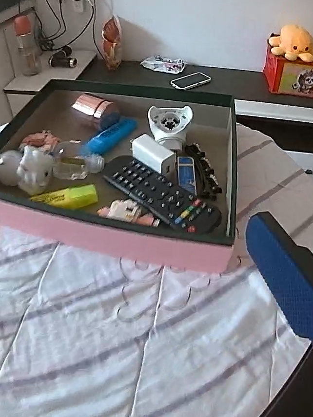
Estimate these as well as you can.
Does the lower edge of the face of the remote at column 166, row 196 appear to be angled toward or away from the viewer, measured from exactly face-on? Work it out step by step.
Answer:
Normal (right, down, forward): [-0.10, -0.64, -0.76]
Result: toward
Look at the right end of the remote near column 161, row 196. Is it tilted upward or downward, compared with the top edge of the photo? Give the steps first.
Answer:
Ends: right column 214, row 230; left column 107, row 161
Result: down
